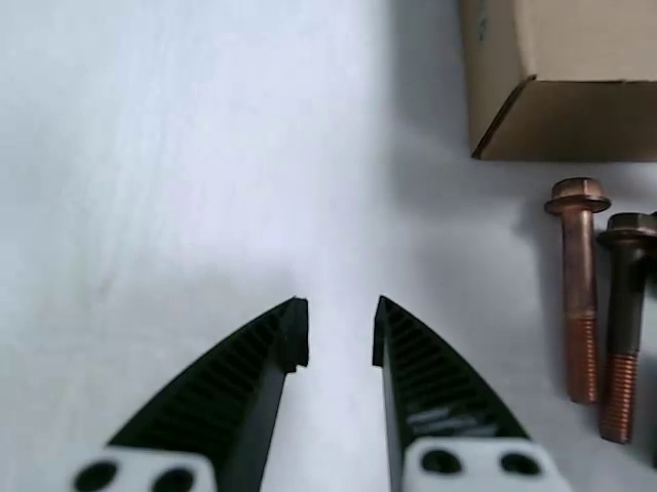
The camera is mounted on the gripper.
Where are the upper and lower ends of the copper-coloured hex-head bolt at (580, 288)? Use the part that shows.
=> (577, 177) and (582, 403)
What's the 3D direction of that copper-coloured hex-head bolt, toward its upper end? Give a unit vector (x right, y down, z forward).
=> [0.07, -0.98, 0.16]
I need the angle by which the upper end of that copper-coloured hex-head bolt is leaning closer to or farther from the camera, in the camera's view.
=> 6° farther
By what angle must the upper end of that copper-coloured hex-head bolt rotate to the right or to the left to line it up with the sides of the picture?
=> turn it 1° right
